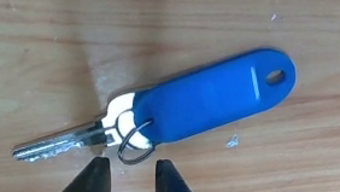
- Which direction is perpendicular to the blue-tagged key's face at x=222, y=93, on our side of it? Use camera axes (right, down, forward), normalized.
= x=0.20, y=0.58, z=-0.79
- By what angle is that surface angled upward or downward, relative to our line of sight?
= Down by 37°
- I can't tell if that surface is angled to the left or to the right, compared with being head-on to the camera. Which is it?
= Right
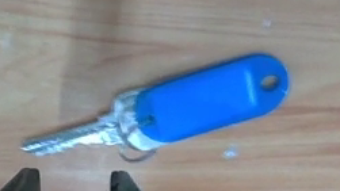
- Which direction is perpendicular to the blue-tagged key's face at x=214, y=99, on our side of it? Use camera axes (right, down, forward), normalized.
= x=0.18, y=0.48, z=-0.86
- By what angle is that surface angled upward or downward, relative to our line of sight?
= Down by 30°
